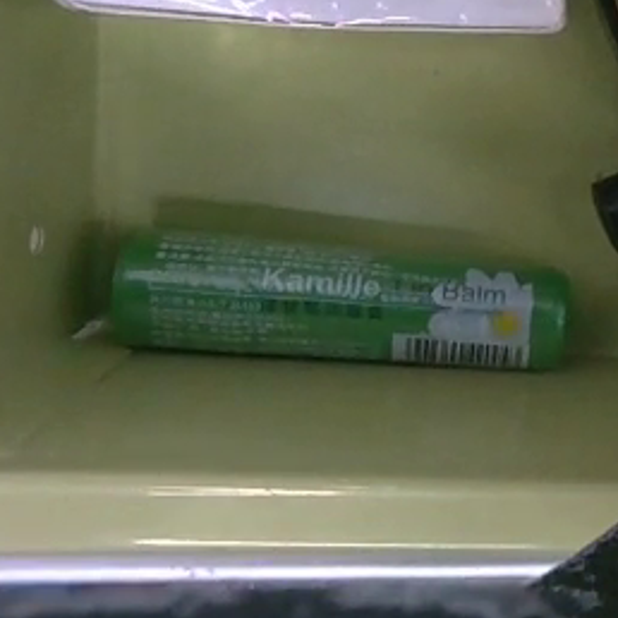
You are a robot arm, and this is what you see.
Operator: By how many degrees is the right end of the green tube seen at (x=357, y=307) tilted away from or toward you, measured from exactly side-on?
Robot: toward me by 7°
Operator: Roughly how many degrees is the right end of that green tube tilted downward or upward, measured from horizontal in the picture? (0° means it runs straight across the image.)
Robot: downward by 5°
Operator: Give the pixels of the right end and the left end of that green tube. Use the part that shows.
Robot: (x=566, y=326) and (x=112, y=284)
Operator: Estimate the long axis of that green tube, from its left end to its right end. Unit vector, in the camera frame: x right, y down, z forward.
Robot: [0.98, 0.11, -0.16]
